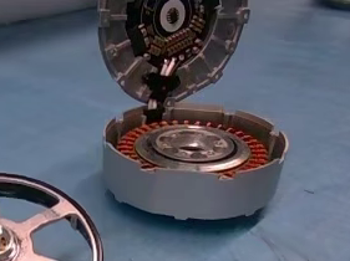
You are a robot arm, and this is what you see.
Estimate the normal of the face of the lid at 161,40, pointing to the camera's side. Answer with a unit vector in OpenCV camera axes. x=0.23, y=0.28, z=-0.93
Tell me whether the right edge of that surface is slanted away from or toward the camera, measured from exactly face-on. away
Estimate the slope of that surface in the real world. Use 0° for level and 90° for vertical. 83°
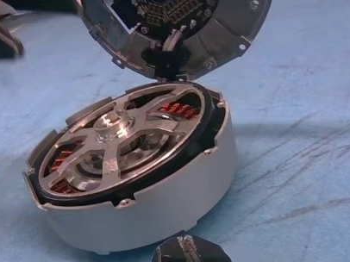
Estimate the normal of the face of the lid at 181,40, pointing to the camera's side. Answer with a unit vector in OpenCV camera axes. x=-0.32, y=0.41, z=-0.85
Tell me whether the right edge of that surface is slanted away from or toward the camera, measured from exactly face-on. toward
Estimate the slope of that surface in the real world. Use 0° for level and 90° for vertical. 82°
